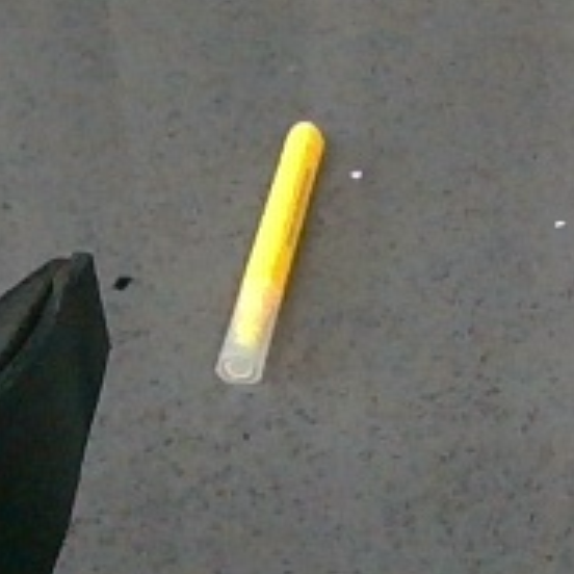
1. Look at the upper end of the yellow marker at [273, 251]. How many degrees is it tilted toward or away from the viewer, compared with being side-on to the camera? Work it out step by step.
Ends: upper [310, 123]; lower [235, 384]
Axis, lower to upper (right, down, forward): x=0.18, y=-0.72, z=0.67
Result: 44° away
